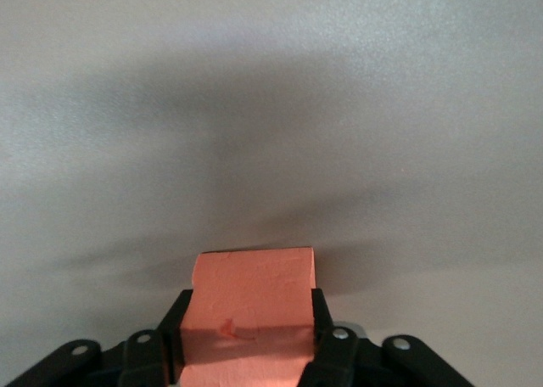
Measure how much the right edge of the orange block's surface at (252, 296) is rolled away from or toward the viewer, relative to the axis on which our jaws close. Toward the viewer by 4°
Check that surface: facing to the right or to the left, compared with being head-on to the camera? To the left
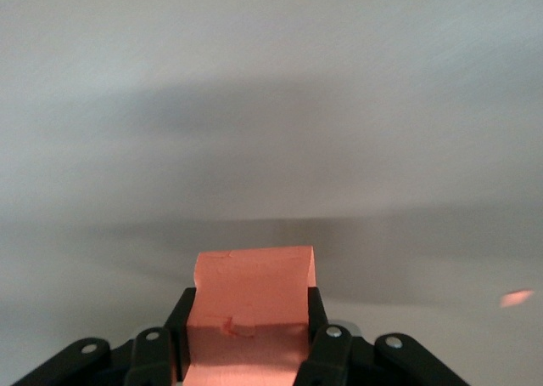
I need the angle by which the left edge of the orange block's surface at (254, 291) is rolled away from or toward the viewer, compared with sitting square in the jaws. Away from the viewer by 3°
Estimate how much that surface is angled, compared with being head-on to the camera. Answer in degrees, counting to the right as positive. -7
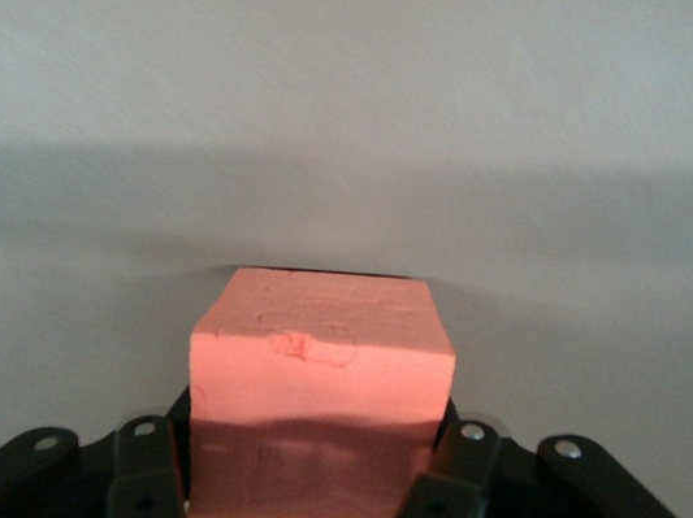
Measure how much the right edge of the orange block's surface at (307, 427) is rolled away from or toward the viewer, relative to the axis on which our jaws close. Away from the viewer by 2°
